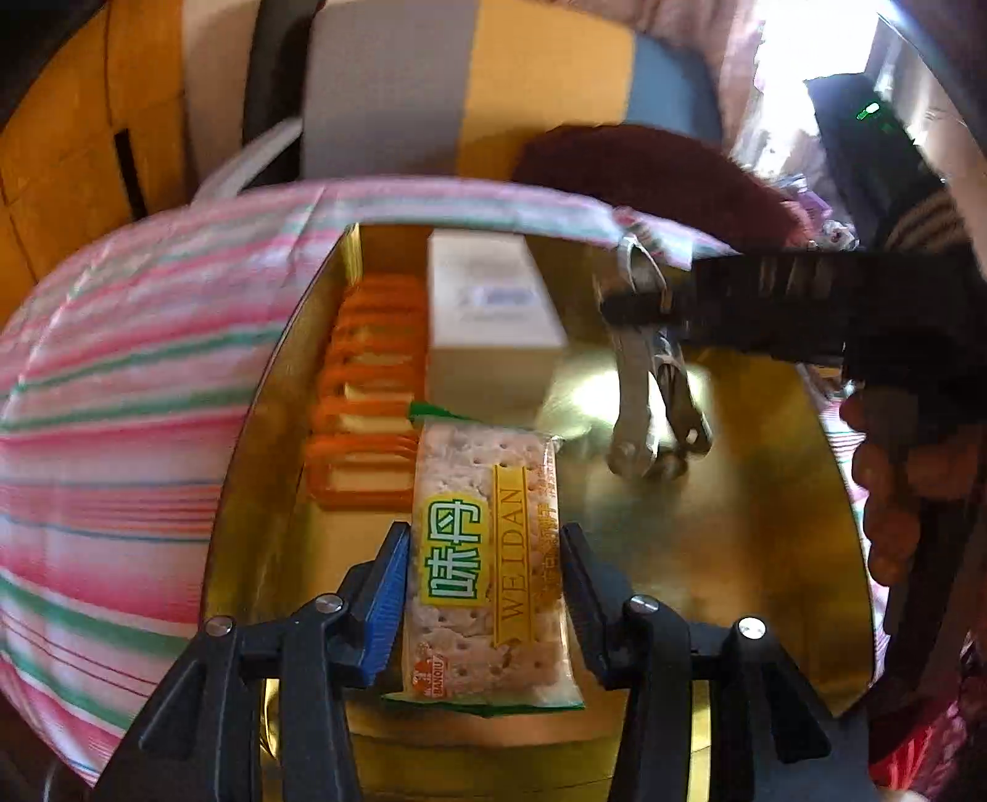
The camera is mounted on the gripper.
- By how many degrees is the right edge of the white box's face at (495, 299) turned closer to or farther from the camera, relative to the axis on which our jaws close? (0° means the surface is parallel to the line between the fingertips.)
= 6° farther from the camera.
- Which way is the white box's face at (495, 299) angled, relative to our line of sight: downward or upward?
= Upward.
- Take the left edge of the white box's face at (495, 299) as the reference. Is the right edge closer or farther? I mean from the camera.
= Farther.
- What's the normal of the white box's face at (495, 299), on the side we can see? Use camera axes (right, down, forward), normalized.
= (0.14, -0.63, -0.76)
